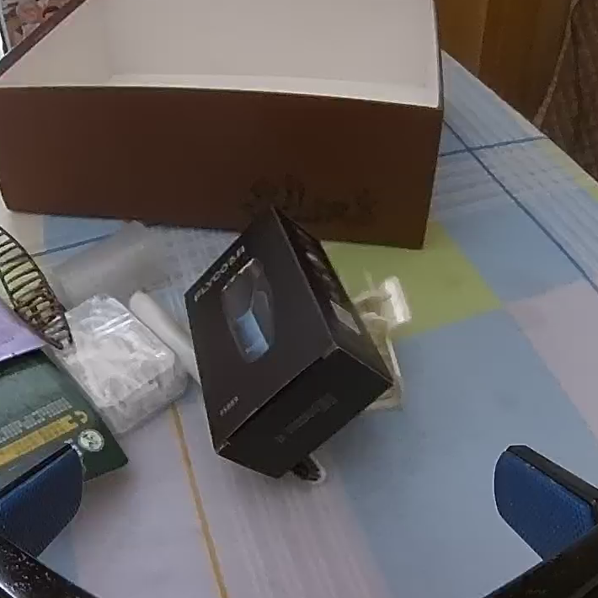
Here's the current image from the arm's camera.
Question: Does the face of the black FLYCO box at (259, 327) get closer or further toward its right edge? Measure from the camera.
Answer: Closer

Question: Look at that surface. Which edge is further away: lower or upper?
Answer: The upper edge

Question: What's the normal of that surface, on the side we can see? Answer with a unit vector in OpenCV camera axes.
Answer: (-0.66, -0.48, -0.58)

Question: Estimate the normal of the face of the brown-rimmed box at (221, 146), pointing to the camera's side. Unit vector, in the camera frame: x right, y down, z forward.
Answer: (-0.16, 0.73, -0.66)

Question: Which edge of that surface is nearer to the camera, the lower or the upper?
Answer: The upper edge

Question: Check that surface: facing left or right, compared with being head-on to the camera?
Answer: Left

